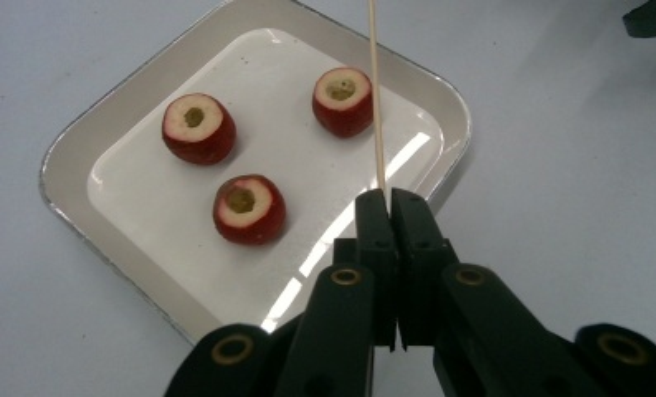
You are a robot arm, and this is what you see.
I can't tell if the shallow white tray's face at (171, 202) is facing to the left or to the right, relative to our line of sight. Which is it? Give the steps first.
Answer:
Normal (right, down, forward): x=-0.08, y=-0.39, z=-0.92
Result: to the left
